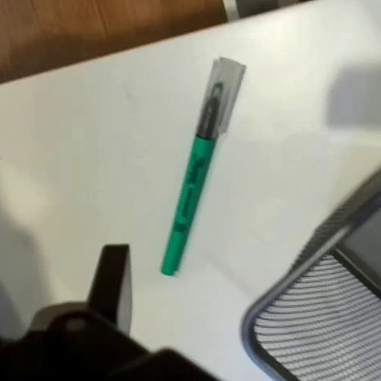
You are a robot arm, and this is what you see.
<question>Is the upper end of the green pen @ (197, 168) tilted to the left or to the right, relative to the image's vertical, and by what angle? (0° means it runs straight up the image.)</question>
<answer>To the right by 17°.</answer>
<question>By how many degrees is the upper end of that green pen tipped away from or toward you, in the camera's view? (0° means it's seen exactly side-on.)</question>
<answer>Toward me by 23°.</answer>
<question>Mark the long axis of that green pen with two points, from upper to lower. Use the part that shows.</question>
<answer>(230, 60) and (165, 274)</answer>
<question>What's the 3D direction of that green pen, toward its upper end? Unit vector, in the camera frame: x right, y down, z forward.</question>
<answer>(0.26, -0.87, -0.41)</answer>
